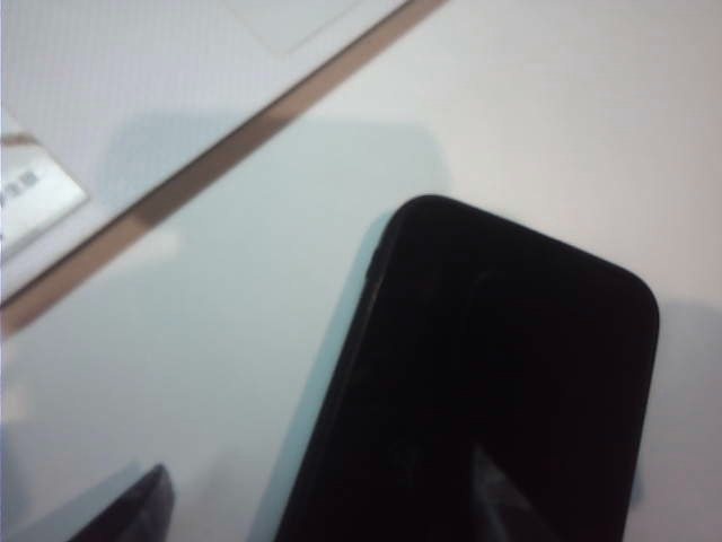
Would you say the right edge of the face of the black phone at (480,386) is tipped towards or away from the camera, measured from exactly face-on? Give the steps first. Normal (right, down, forward): x=0.21, y=-0.17, z=-0.96
Result: away from the camera
